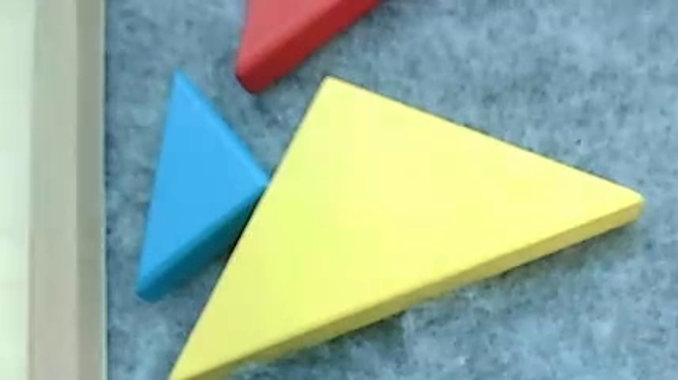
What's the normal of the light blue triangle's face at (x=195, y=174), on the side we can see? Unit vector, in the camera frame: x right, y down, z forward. [-0.31, -0.41, -0.86]
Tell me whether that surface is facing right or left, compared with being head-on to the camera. Left
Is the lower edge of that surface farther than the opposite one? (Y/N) N
